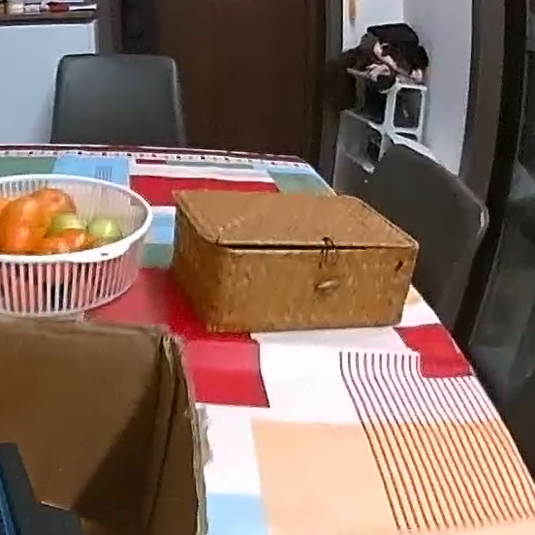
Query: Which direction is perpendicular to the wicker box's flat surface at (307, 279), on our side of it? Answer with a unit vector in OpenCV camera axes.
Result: x=0.38, y=0.40, z=-0.84
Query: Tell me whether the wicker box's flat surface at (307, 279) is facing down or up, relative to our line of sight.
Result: Down
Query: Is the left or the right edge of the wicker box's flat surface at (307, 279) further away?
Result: Right
